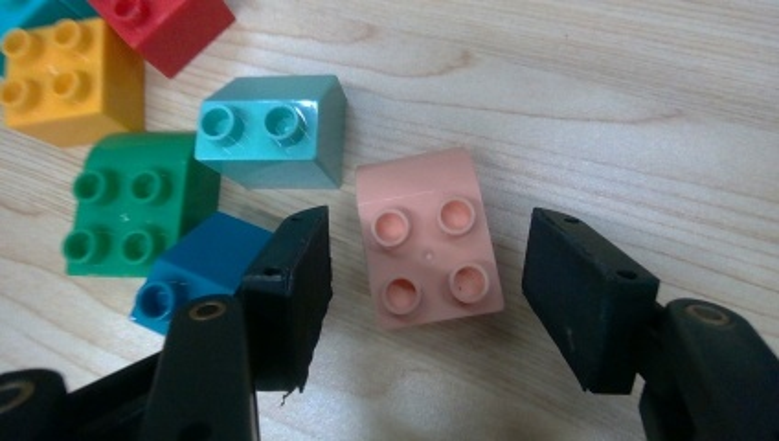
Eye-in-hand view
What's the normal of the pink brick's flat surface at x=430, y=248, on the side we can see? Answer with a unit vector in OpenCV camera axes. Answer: x=-0.05, y=-0.05, z=-1.00
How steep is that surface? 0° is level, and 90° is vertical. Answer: 8 deg
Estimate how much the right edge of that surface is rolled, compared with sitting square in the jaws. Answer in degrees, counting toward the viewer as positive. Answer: 3
